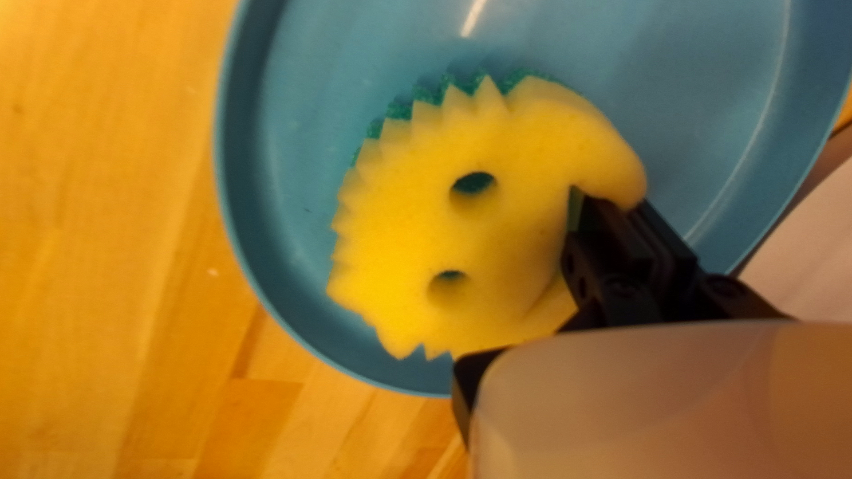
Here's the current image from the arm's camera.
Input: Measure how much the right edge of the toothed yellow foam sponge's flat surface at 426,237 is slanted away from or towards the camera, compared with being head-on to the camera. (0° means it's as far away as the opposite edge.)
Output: away by 5 degrees
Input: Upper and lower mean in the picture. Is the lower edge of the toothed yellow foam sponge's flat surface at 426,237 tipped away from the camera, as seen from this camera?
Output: yes
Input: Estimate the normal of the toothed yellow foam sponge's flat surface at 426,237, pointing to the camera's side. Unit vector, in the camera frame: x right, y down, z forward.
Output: [0.08, 0.47, -0.88]
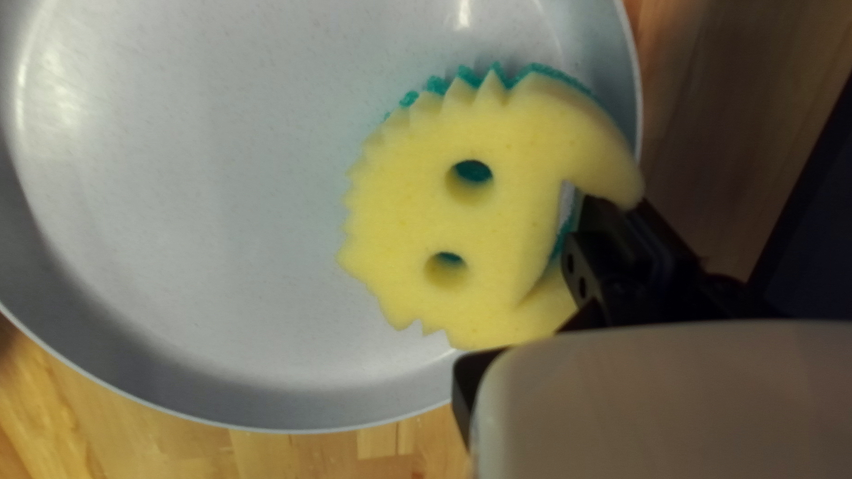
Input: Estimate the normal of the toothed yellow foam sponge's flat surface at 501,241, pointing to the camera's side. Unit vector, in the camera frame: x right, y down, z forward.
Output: [-0.10, 0.44, -0.89]
